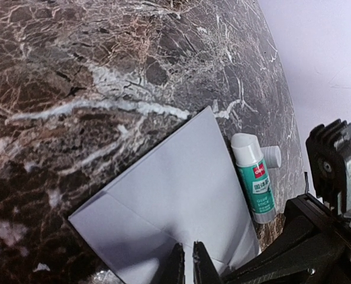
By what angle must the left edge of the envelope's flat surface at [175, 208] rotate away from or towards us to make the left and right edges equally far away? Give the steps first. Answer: Normal (right, down, forward): (0.73, -0.14, -0.67)
Result: Turn it 47 degrees away from us.
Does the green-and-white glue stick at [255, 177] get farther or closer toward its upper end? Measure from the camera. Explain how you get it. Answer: Ends: upper [242, 131]; lower [267, 222]
Axis, lower to upper (right, down, forward): (-0.39, -0.88, -0.26)
Result: Closer.
